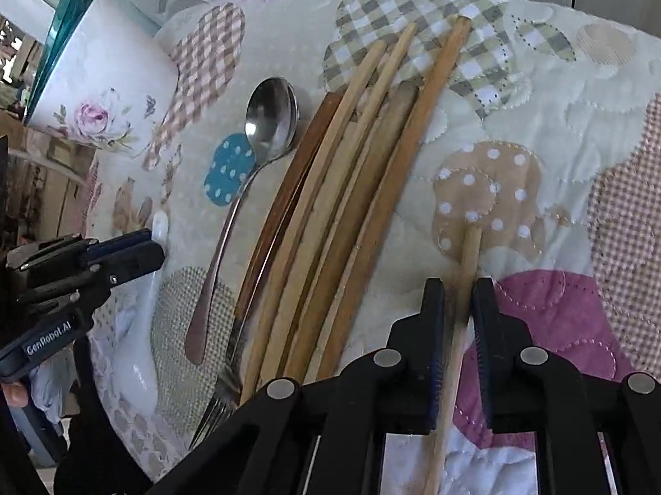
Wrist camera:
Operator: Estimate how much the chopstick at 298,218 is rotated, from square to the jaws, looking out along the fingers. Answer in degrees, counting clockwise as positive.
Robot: 21
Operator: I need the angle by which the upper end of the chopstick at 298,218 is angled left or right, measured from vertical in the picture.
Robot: Right by 20°.
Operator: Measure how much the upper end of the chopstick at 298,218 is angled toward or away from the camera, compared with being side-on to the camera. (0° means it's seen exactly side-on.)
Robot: Toward the camera by 1°.
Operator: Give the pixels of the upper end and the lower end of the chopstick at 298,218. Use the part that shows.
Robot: 381,41 and 246,405
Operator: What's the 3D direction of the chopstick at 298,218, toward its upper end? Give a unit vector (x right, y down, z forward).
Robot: (0.35, -0.93, -0.06)
